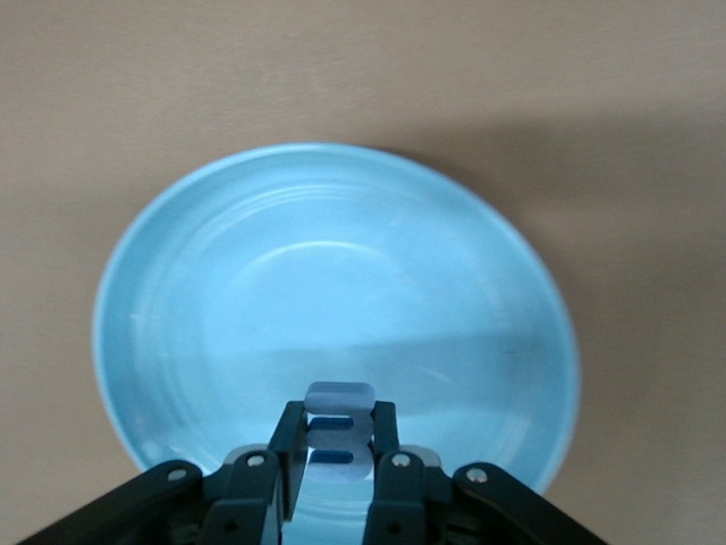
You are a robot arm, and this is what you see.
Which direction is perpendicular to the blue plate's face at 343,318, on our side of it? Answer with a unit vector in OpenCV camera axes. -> [-0.13, 0.30, -0.95]
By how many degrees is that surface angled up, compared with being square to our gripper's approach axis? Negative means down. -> -13
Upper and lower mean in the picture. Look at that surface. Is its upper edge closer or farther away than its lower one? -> Closer
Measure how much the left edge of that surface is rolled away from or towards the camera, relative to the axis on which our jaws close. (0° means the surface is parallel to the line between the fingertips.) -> Away by 7°
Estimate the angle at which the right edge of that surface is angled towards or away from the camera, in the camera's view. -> Towards by 11°
